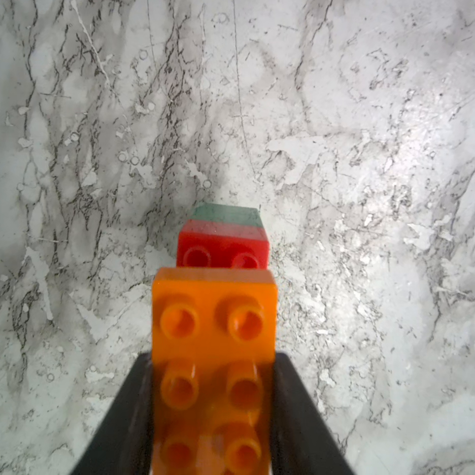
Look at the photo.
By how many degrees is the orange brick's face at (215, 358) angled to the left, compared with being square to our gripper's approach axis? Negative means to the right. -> 2
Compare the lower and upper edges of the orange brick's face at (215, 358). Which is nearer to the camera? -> Upper
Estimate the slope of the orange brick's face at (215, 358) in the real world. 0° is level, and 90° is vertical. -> 7 degrees
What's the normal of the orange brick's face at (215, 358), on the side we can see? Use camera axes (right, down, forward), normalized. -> [0.05, 0.18, -0.98]
